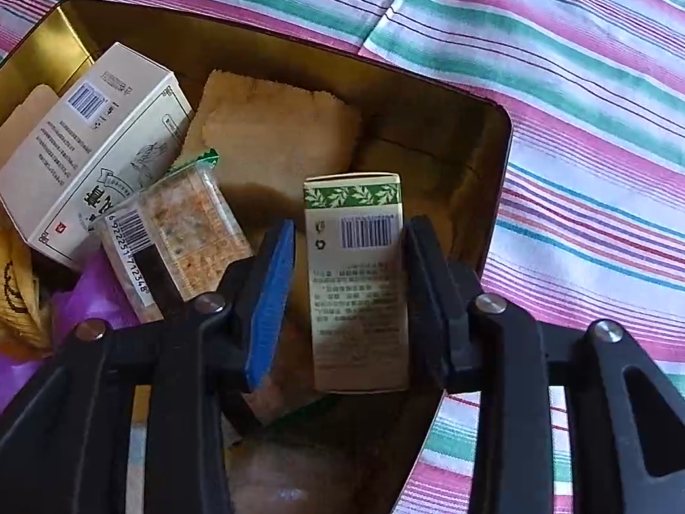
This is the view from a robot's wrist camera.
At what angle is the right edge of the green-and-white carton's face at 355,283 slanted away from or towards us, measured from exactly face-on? towards us by 1°
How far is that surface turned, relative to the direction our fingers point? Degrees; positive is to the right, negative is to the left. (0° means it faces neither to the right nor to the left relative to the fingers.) -3
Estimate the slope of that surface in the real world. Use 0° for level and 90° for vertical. 26°
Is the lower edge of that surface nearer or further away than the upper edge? further away
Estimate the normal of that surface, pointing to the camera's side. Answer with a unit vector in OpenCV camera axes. x=-0.06, y=0.21, z=-0.98
